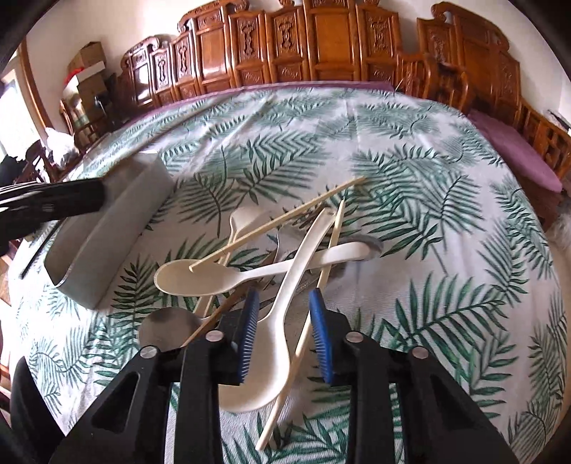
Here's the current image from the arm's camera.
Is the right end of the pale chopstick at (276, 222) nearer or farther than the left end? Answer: farther
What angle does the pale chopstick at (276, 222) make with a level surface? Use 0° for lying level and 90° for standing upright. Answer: 9°
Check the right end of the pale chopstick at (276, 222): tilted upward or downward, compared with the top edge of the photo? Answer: upward
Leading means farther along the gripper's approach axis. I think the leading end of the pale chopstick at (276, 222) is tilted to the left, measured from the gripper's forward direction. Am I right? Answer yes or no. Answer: no
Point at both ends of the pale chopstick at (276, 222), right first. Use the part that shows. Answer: (364, 176) and (190, 270)
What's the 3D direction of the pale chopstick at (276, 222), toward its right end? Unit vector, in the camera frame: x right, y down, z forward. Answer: (0.78, -0.45, 0.44)
